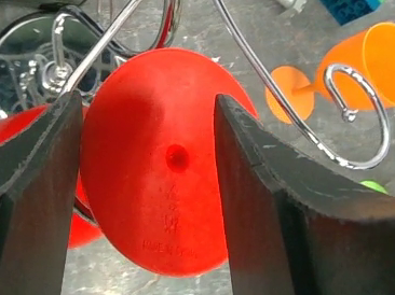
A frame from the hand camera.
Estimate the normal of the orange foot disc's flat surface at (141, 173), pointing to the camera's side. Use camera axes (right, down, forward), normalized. [0.46, -0.07, -0.89]
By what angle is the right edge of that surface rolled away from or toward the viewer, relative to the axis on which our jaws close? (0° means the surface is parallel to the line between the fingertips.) away by 23°
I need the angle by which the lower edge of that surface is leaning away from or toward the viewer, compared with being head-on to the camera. toward by 1°
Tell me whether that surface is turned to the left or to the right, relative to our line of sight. right
